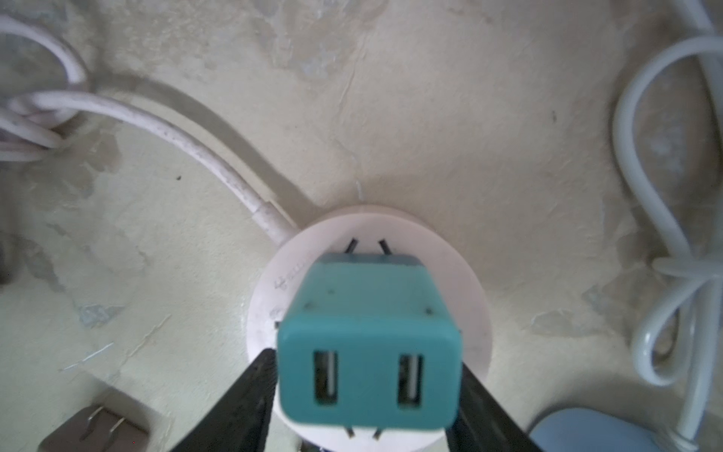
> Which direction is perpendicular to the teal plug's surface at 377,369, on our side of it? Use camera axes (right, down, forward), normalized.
x=-0.02, y=0.17, z=-0.98
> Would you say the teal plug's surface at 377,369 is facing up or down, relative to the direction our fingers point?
up
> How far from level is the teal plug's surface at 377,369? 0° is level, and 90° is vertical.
1 degree
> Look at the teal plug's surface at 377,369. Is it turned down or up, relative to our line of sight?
down
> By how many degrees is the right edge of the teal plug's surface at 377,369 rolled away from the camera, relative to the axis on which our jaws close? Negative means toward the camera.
-3
